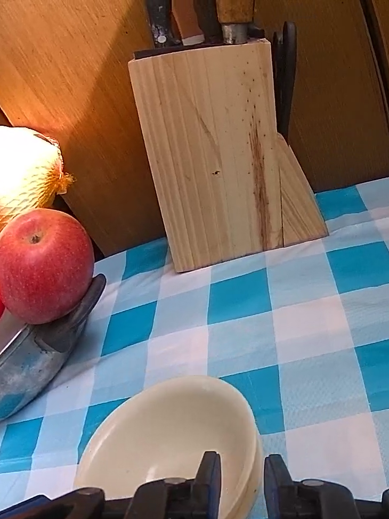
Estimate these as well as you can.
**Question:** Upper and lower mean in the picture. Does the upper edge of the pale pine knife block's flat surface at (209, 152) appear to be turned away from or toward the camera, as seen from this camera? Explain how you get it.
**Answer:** Normal (right, down, forward): x=-0.08, y=0.59, z=-0.81
Result: Toward the camera

